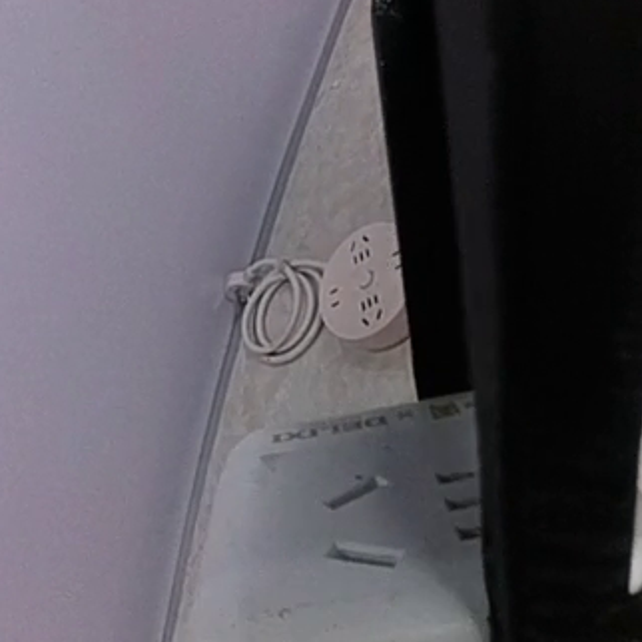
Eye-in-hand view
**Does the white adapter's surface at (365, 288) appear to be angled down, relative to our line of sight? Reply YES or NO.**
NO

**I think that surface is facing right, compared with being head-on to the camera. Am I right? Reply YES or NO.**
NO

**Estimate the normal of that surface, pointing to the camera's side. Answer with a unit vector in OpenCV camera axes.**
x=-0.68, y=-0.32, z=-0.67

